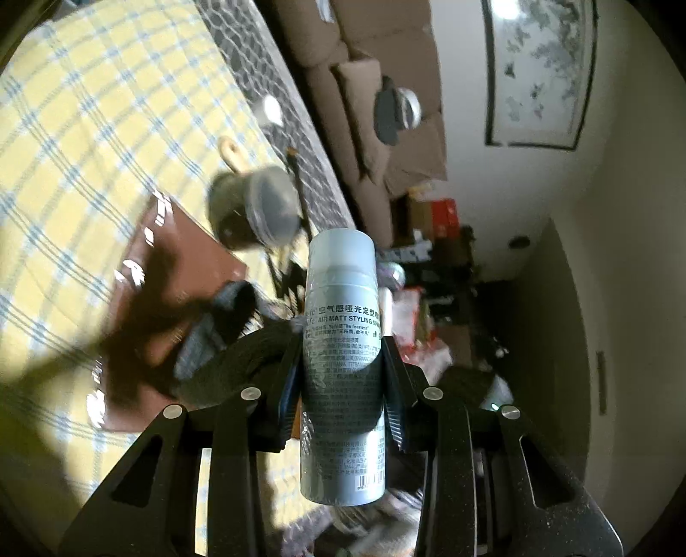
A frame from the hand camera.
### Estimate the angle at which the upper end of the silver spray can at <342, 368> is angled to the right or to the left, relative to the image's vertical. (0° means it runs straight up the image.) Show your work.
Ends: upper <337, 229>; lower <347, 505>
Result: 2° left.

